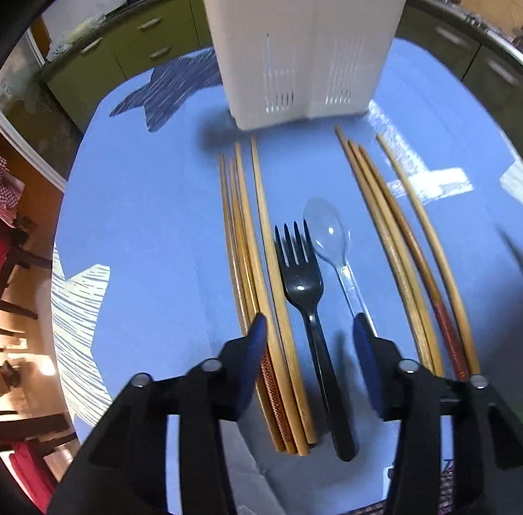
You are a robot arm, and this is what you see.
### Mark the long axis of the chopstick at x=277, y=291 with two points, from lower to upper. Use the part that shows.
x=313, y=443 and x=252, y=136

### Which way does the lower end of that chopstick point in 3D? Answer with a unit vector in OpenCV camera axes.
[0.16, 0.93, -0.32]

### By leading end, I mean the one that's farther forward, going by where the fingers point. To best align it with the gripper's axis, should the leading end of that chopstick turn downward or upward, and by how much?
turn it down by 58°

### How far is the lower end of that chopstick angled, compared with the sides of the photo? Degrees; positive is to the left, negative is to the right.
-11

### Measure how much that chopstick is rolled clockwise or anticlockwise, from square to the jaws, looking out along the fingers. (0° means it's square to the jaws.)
anticlockwise by 15°

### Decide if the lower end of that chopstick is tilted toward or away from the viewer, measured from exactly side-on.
toward

